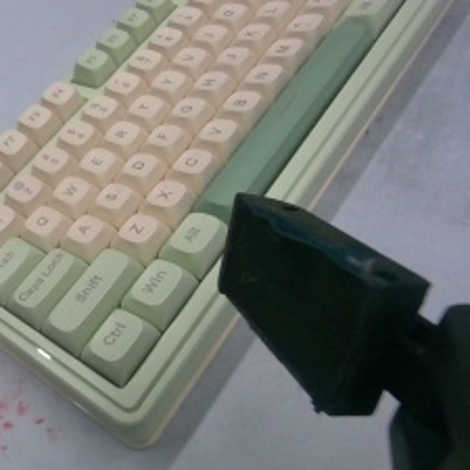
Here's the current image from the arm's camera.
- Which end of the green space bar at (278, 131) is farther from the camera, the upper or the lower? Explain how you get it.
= Ends: lower (208, 219); upper (366, 22)
Axis, upper to lower (right, down, forward): x=-0.49, y=0.70, z=-0.52
Result: The upper end
